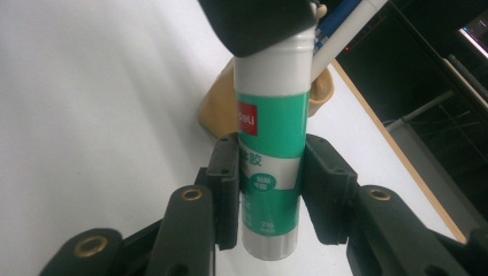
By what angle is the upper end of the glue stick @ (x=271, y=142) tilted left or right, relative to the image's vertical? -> right by 2 degrees
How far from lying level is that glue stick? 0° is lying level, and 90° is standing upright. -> 47 degrees
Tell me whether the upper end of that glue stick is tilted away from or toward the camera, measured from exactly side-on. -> toward
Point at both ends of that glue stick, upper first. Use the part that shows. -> (x=275, y=27) and (x=266, y=259)
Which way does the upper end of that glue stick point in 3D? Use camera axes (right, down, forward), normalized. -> (0.00, -0.92, -0.38)
